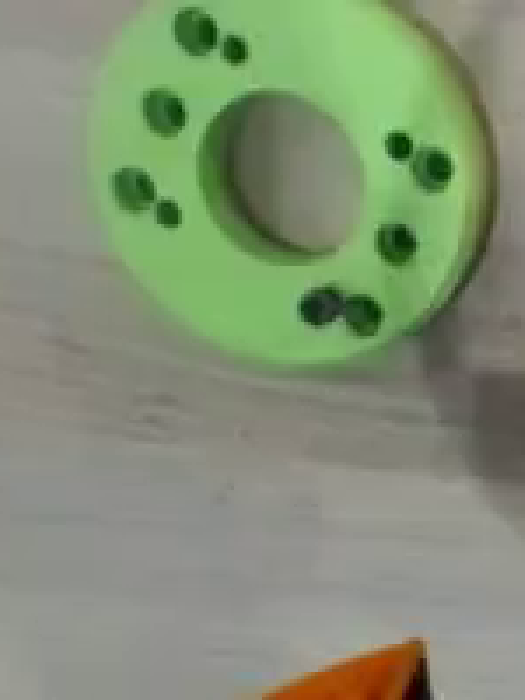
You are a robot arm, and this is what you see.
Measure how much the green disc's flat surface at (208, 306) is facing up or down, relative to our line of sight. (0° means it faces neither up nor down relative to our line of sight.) Down by 10 degrees.
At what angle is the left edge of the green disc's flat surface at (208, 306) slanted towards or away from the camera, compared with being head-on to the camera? Away by 20 degrees.
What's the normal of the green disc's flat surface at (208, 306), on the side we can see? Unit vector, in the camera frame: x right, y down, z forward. [-0.31, 0.19, -0.93]
